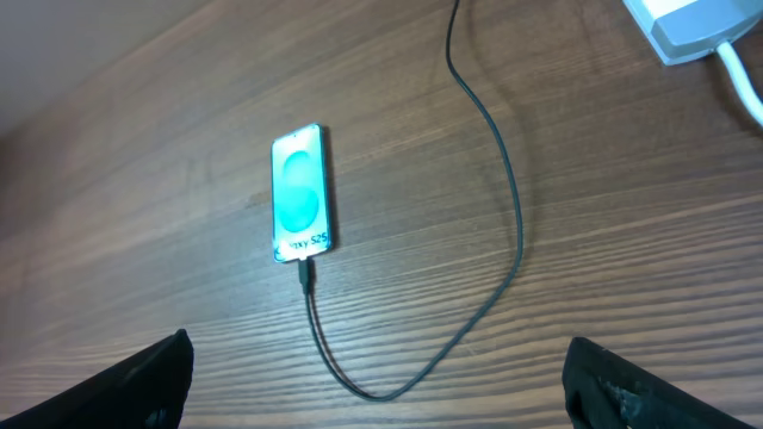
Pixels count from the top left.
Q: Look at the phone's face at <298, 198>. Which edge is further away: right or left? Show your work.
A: Normal (right, down, forward): (-0.45, -0.27, -0.85)
Result: Left.
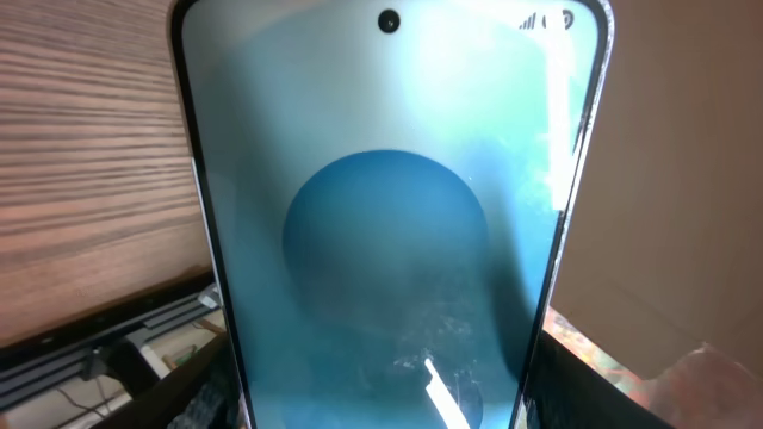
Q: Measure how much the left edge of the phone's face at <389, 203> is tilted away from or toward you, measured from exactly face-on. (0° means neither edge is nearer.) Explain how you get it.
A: Normal (right, down, forward): (0.01, 0.36, -0.93)
Result: 2 degrees toward.
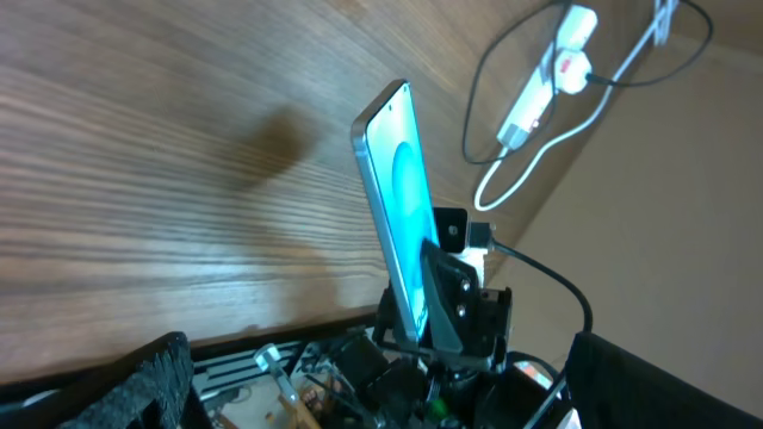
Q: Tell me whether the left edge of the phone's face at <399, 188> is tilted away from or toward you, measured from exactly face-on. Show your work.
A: Normal (right, down, forward): (0.90, 0.05, -0.42)
Result: Toward.
